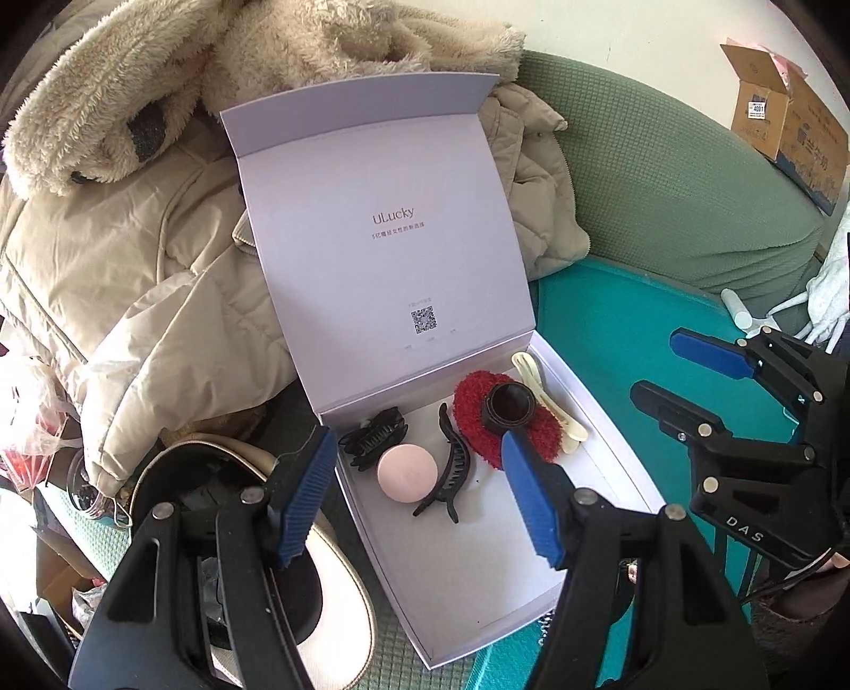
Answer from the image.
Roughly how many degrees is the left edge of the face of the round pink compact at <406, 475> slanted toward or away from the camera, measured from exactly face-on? 10° toward
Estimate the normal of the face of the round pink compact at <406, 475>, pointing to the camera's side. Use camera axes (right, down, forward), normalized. x=0.22, y=-0.27, z=-0.94
